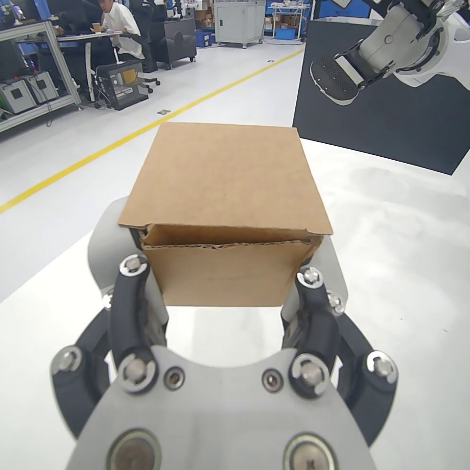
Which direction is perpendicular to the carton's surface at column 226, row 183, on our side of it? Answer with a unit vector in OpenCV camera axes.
[0.08, -0.58, -0.81]
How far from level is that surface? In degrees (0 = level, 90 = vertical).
7 deg
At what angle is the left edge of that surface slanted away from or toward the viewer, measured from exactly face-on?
toward the viewer by 4 deg
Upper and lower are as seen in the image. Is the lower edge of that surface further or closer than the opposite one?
closer
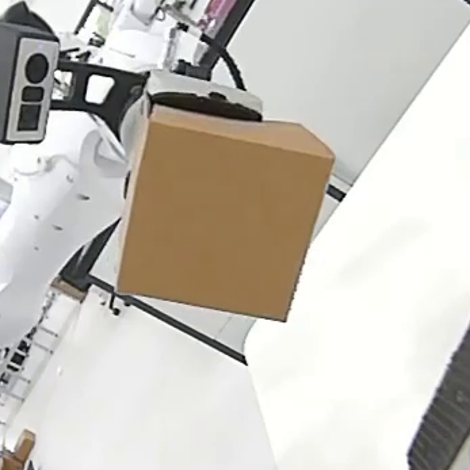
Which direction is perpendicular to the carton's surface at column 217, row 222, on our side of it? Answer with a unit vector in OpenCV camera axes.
[0.10, 0.34, -0.93]
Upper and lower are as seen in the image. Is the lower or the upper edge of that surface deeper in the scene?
the lower edge
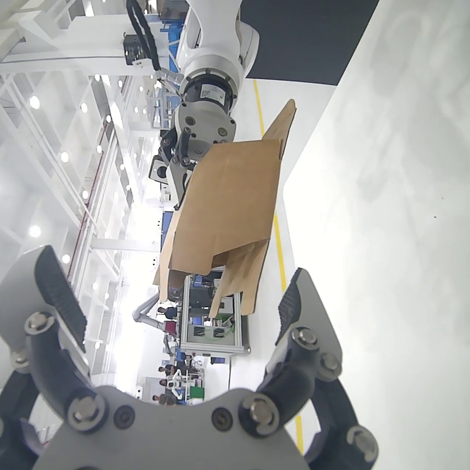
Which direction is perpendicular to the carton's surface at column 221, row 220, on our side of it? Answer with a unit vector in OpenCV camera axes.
[-0.12, -0.40, -0.91]
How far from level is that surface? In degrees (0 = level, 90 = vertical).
71 deg
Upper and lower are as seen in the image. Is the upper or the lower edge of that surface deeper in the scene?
the upper edge
